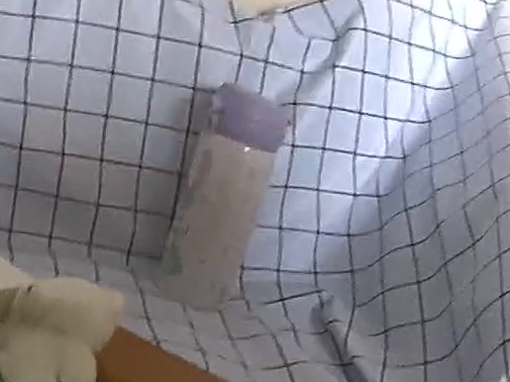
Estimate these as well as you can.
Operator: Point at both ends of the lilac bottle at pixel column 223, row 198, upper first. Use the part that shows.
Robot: column 254, row 91 and column 189, row 306
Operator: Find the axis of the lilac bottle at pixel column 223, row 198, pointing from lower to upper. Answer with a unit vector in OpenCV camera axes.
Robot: (0.33, -0.93, -0.18)
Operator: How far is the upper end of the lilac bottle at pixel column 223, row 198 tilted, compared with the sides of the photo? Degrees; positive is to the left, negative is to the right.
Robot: -17
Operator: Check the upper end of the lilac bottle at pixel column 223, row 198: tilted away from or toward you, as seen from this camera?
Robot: Toward.
